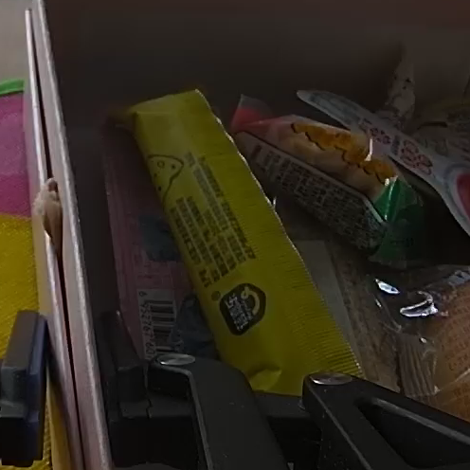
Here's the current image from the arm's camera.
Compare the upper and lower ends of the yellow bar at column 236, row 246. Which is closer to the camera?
lower
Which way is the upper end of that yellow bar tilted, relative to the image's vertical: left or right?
left
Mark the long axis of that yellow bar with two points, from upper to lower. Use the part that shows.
column 161, row 91 and column 305, row 402
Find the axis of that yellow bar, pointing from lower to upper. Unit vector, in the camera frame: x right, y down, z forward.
[-0.35, -0.73, 0.59]
